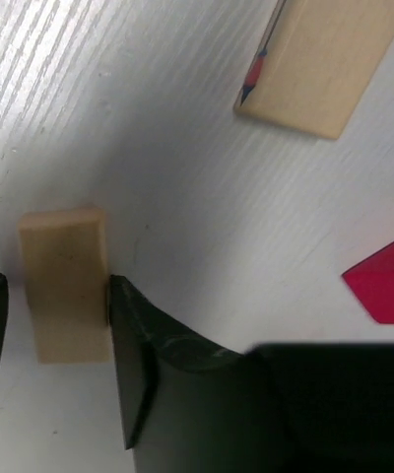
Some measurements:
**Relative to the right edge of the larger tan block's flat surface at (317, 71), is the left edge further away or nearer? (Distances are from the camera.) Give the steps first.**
Normal (right, down, forward): (0.23, 0.37, -0.90)
Result: Nearer

